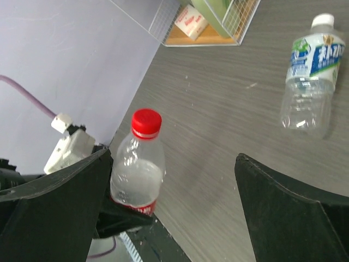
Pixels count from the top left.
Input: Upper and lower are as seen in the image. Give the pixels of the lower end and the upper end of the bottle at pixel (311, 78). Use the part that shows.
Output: (299, 135) and (325, 13)
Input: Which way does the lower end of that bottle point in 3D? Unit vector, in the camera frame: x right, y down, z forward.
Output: (-0.26, 0.96, -0.09)
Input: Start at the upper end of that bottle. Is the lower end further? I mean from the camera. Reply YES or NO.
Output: NO
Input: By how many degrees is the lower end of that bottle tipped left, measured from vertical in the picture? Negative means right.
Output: 12
